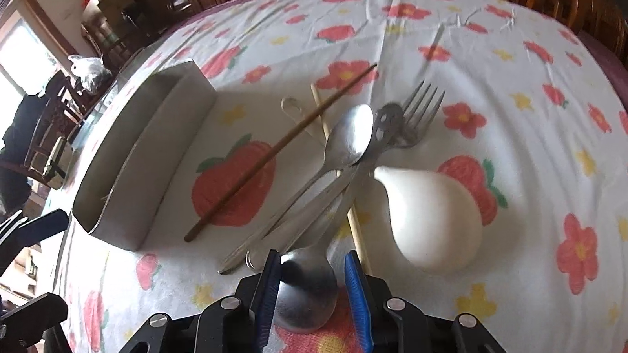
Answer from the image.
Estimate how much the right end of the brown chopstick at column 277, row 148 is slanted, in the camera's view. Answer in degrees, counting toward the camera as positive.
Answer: -12
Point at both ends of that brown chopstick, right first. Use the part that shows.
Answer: column 377, row 64 and column 185, row 241
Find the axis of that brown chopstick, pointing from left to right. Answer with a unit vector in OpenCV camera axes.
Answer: [0.70, -0.69, 0.19]
